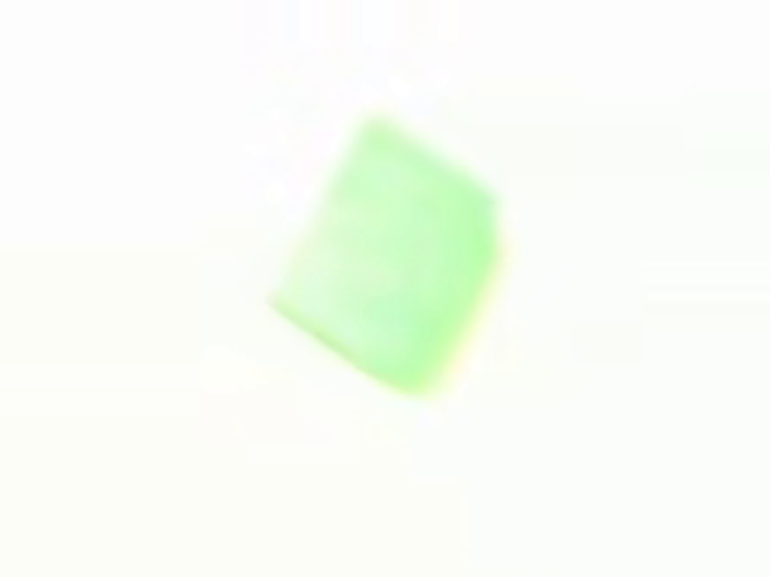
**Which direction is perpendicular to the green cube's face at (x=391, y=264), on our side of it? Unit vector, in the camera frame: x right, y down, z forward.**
(0.01, -0.05, -1.00)

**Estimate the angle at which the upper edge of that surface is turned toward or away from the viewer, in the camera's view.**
4 deg away

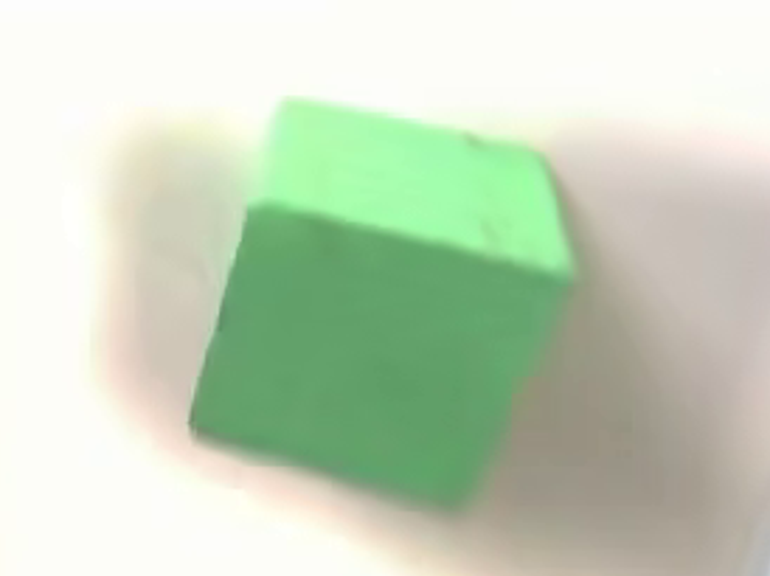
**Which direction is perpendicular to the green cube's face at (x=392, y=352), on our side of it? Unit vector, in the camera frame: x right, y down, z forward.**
(0.00, 0.44, -0.90)

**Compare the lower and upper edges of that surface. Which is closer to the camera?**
upper

